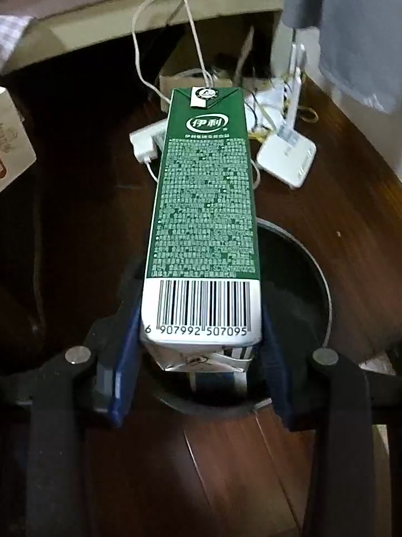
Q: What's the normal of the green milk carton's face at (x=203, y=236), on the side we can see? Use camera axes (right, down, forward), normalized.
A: [-0.02, -0.45, -0.89]
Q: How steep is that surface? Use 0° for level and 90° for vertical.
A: 3 deg
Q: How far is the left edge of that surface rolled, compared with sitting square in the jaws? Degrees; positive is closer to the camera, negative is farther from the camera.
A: -2
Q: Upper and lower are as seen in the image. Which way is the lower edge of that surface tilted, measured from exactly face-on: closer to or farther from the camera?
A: closer to the camera
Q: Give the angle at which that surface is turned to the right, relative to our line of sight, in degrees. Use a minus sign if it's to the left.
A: -1
